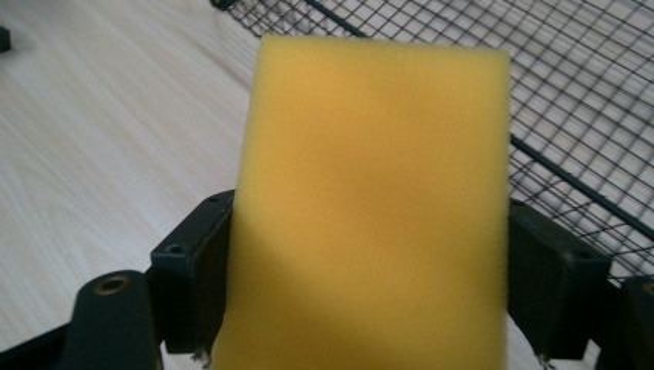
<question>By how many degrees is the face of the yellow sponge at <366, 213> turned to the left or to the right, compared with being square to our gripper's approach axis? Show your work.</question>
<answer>Normal (right, down, forward): [-0.04, -0.11, -0.99]
Fingers: [-0.01, -0.31, 0.95]
Result: To the left by 3 deg</answer>
